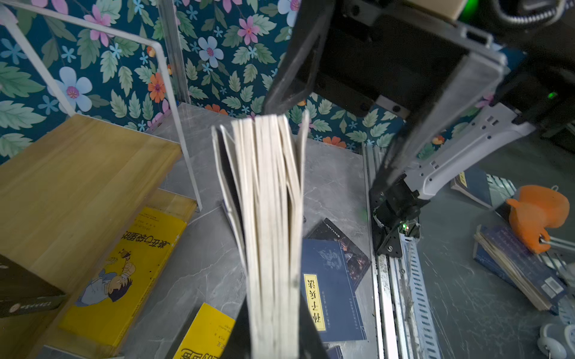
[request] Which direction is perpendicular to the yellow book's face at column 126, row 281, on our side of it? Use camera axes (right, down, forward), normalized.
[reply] (0.25, -0.62, -0.75)
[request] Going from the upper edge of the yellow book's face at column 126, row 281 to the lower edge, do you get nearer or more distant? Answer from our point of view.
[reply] Nearer
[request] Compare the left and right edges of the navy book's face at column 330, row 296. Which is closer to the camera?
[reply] Left
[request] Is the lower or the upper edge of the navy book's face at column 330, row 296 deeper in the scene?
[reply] Upper
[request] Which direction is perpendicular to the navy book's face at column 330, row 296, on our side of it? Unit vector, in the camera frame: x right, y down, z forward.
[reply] (0.34, -0.63, -0.70)
